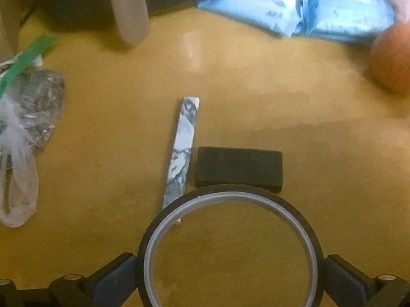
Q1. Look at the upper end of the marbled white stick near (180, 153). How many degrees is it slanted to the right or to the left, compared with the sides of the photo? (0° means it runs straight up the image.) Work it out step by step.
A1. Ends: upper (190, 95); lower (170, 212)
Result: 10° to the right

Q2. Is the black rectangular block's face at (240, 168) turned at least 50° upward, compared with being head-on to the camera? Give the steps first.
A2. Normal (right, down, forward): x=-0.04, y=-0.49, z=-0.87
Result: No

